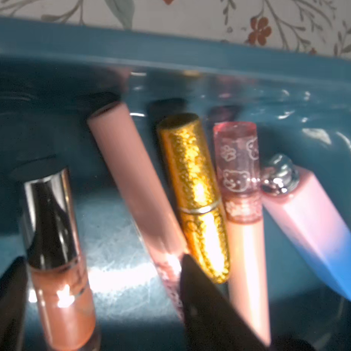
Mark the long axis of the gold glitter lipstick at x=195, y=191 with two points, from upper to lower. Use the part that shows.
x=177, y=114 and x=217, y=283
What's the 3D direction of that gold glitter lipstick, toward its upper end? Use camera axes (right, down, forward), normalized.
[-0.21, -0.90, -0.39]
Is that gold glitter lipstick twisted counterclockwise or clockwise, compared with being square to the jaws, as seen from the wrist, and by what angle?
counterclockwise by 17 degrees
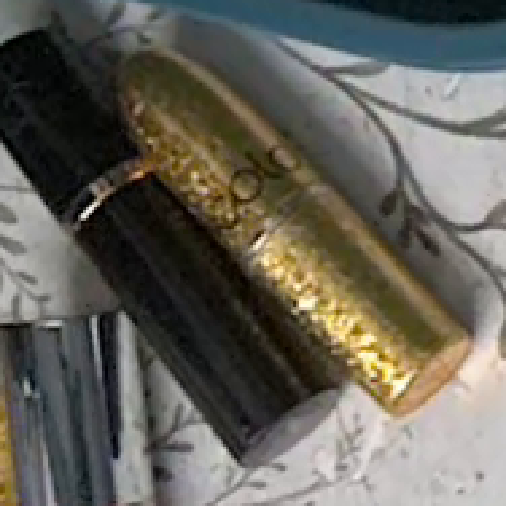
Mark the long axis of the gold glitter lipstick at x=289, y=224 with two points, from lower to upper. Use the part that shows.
x=449, y=390 and x=118, y=47
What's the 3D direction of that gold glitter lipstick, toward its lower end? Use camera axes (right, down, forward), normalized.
[0.65, 0.68, -0.35]
